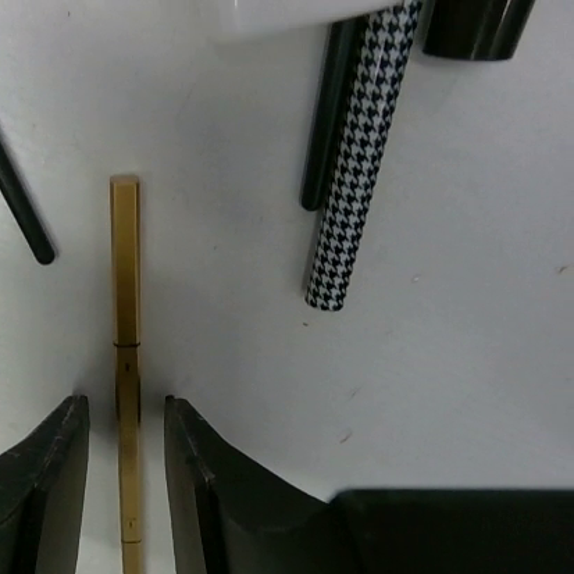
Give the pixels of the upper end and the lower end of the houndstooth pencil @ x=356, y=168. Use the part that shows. x=396, y=0 and x=323, y=310
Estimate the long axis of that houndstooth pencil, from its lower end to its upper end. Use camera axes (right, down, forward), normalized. [0.15, -0.87, -0.46]
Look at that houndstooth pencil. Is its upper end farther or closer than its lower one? Closer.
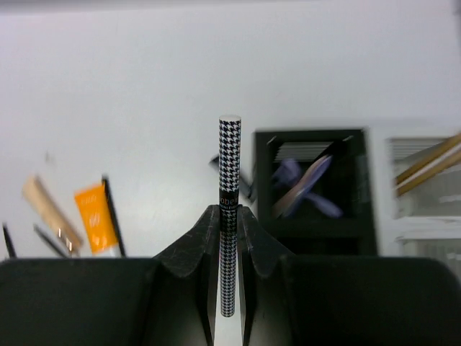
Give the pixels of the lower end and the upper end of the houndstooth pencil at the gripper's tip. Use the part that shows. x=227, y=316 and x=229, y=116
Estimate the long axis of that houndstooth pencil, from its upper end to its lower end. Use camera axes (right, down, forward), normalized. [-0.01, 0.91, 0.42]
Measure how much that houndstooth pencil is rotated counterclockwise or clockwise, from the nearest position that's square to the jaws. CW by 1°.
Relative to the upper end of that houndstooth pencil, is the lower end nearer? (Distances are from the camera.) No.
